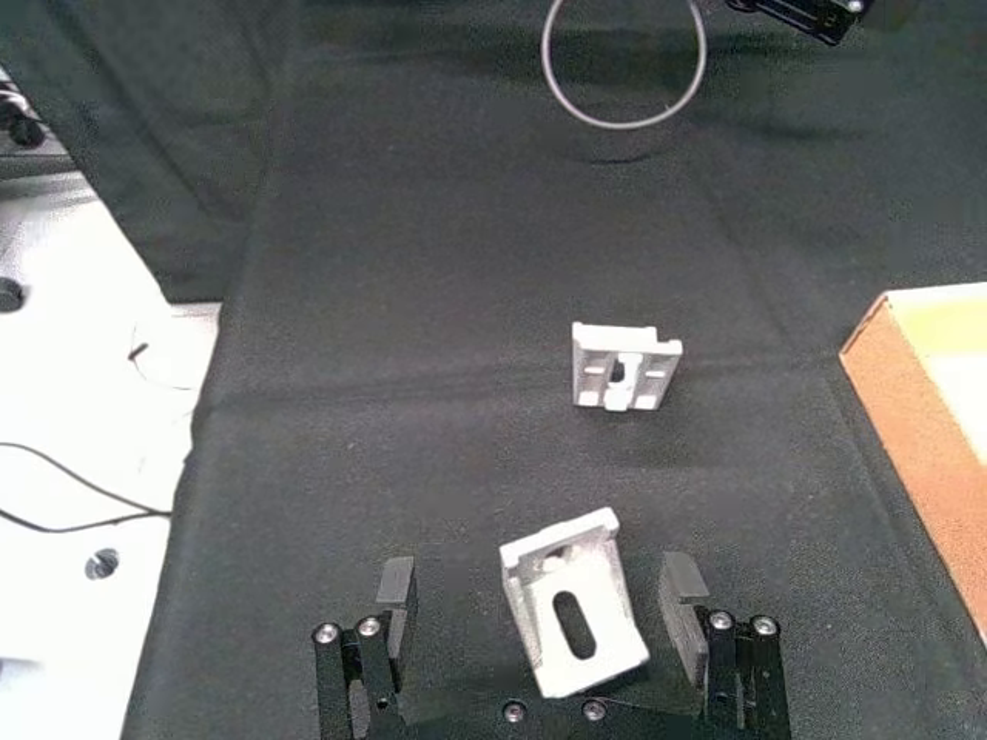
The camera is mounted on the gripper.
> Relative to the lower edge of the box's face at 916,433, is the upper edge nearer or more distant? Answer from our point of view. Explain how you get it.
Normal (right, down, forward): [-1.00, 0.09, -0.04]
Result: Nearer
